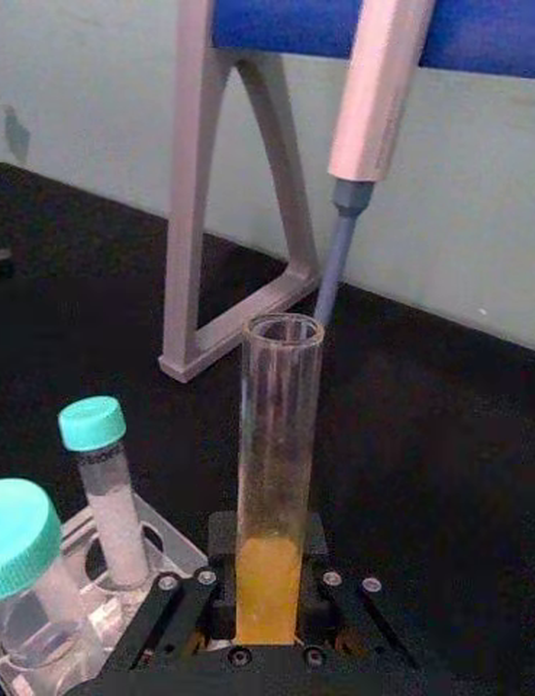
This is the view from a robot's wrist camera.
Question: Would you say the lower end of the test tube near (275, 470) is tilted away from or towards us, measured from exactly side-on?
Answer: Away

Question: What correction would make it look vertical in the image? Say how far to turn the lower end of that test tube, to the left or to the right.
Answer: Turn it 4° right

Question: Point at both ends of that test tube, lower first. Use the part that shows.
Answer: (263, 645) and (286, 313)

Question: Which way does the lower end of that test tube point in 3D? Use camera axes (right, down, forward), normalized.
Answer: (-0.05, 0.91, 0.41)

